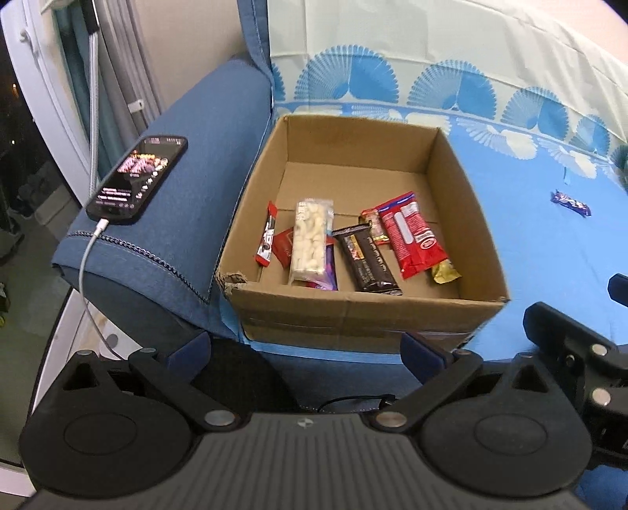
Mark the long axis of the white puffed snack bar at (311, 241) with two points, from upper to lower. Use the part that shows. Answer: (315, 199) and (306, 284)
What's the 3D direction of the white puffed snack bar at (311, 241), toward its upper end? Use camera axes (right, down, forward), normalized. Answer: [0.09, -0.85, 0.52]
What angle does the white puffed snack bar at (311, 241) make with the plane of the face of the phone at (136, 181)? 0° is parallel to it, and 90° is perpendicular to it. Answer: 7°
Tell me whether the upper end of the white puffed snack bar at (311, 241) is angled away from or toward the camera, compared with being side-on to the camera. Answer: Away from the camera
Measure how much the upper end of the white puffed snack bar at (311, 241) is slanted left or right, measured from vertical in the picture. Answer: 6° right
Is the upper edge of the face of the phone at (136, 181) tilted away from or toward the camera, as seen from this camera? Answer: Away from the camera
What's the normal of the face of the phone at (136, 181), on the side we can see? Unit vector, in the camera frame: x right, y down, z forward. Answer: [0.16, -0.60, -0.79]
